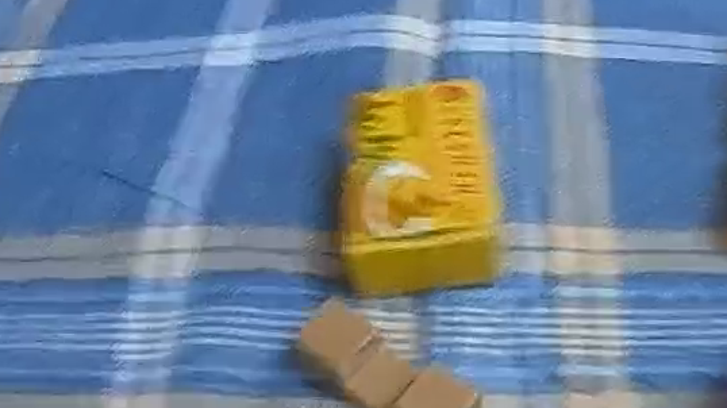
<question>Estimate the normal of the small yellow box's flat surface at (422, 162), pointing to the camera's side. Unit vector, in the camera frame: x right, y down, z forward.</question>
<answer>[-0.12, -0.64, -0.76]</answer>
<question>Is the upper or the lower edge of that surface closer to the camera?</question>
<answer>lower</answer>
